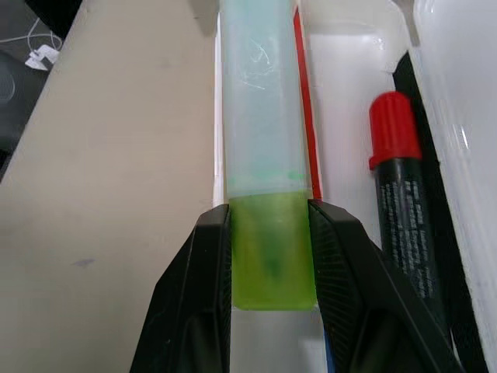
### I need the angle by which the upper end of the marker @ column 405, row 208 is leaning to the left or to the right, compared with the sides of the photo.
Left by 11°.

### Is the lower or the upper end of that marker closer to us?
Lower.

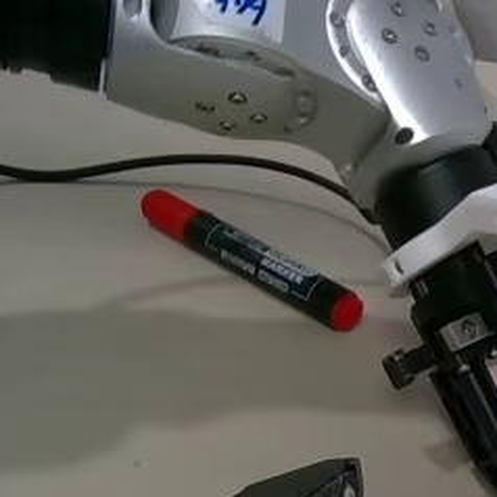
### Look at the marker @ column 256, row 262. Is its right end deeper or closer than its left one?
Closer.

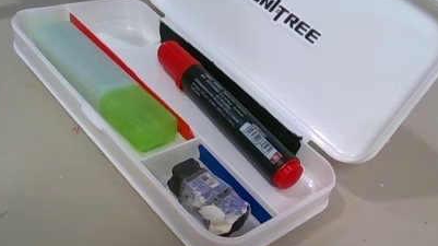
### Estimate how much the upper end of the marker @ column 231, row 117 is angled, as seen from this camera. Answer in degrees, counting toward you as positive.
-37

